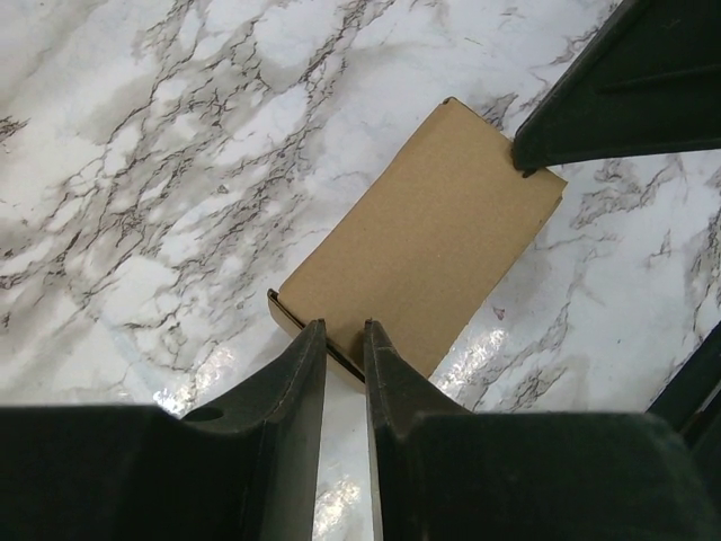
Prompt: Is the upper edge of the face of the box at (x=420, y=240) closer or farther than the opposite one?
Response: farther

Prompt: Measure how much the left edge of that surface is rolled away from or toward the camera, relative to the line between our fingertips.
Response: 4 degrees toward

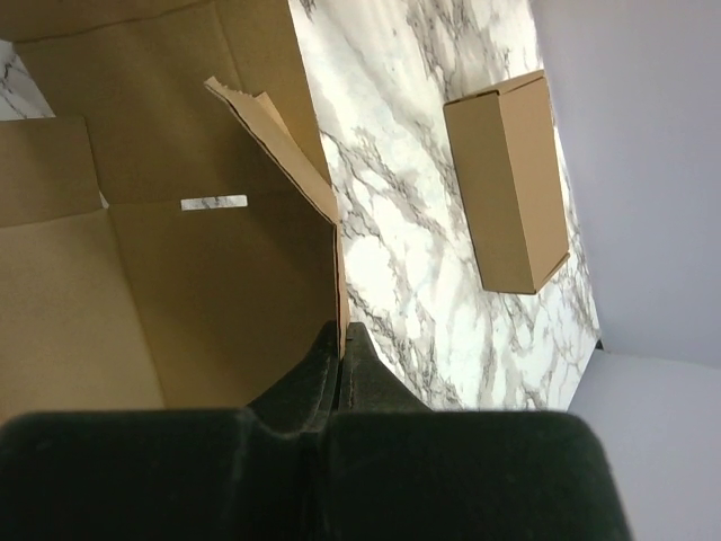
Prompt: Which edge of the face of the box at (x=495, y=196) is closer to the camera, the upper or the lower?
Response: upper

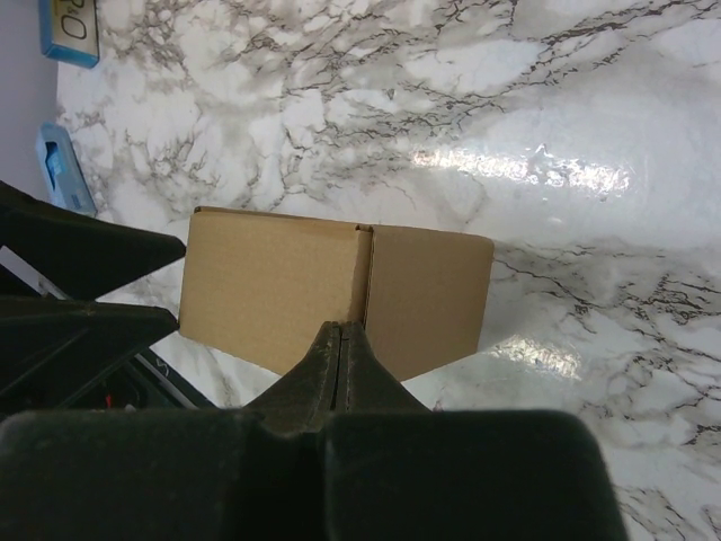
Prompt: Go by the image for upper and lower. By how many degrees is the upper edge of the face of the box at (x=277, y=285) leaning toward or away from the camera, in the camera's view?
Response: 2 degrees toward

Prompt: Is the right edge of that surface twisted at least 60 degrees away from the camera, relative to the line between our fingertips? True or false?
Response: false

